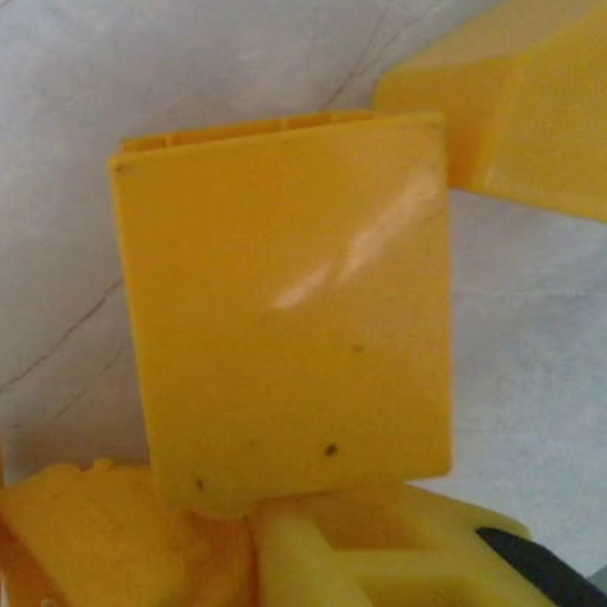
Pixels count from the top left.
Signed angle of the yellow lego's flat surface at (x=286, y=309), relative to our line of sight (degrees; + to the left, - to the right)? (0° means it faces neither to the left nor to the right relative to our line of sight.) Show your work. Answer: Normal (right, down, forward): [0.25, 0.29, -0.93]
Result: -13
